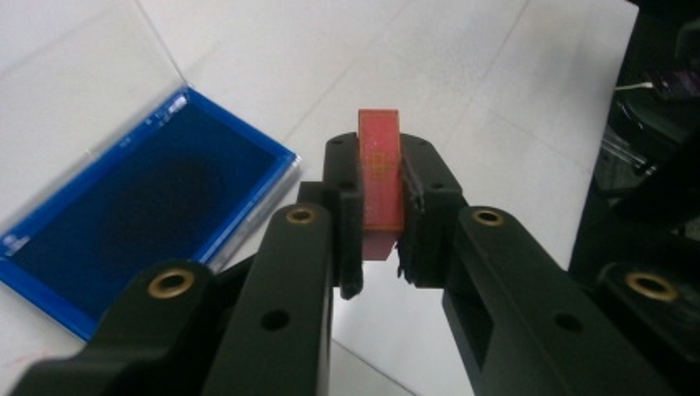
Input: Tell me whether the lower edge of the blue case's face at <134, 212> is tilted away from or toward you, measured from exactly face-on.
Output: toward
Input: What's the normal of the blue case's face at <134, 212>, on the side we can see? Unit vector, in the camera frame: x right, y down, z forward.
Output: x=0.17, y=-0.43, z=-0.88
